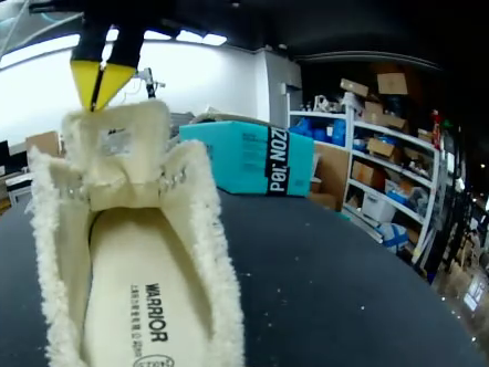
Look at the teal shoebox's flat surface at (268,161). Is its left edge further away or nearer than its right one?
Nearer.
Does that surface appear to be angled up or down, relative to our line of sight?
Down.
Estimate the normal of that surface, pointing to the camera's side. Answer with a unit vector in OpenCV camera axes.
(0.51, 0.22, -0.83)
